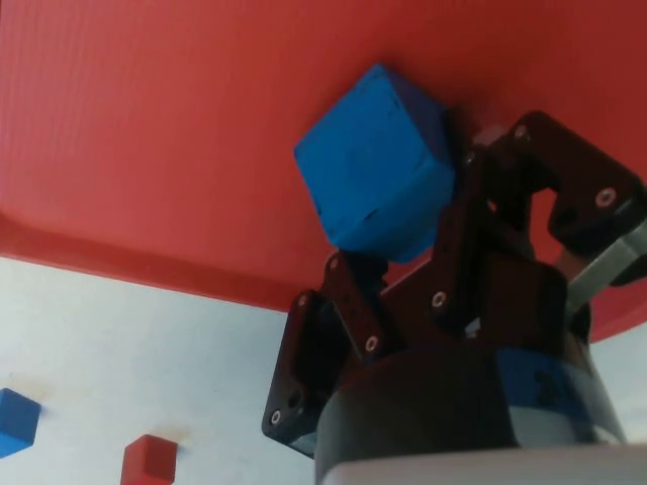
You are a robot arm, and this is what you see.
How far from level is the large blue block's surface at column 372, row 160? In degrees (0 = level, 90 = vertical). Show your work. Normal (right, down, forward): (-0.69, -0.23, -0.69)
Up: (0.10, 0.73, -0.68)
Result: 76°
